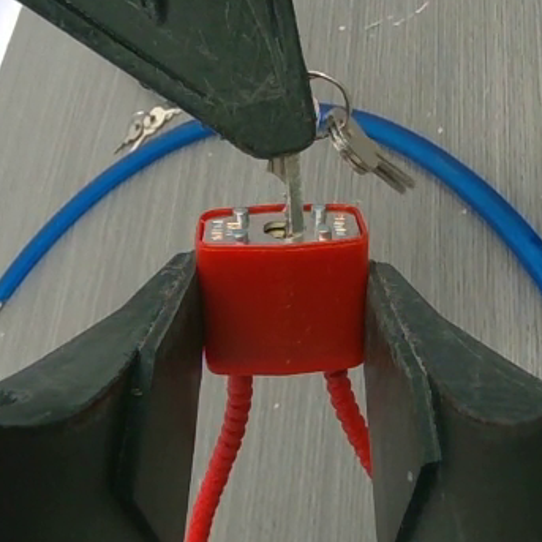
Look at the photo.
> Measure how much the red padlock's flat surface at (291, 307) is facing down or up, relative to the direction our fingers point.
Up by 31°.
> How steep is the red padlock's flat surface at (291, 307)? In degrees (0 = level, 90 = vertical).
59°.
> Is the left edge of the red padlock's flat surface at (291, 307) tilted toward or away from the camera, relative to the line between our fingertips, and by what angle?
Toward by 3°.
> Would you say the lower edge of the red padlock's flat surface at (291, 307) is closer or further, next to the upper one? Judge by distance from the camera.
Further.
